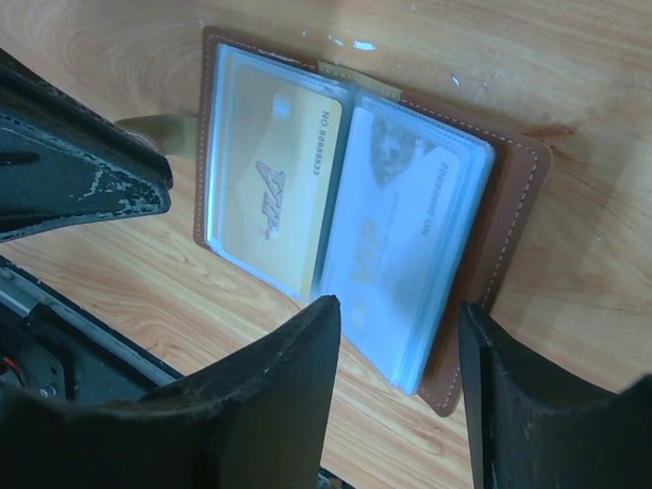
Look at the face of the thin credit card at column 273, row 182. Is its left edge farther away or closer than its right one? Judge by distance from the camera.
farther away
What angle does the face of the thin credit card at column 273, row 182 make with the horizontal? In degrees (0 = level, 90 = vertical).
5°
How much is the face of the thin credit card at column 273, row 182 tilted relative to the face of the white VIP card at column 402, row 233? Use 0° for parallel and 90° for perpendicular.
7°
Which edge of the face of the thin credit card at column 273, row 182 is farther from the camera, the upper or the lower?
the lower edge
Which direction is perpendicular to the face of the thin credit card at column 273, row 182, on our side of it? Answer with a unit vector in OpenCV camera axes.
x=-0.62, y=0.23, z=-0.75
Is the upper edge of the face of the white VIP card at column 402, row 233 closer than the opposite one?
yes
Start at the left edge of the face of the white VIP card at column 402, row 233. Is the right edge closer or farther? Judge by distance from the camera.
closer
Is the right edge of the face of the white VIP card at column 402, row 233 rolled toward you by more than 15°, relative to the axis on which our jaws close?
yes
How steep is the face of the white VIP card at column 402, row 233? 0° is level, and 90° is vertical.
11°
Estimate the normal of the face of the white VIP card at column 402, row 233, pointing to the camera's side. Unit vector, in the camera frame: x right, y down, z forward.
x=-0.71, y=0.19, z=-0.67
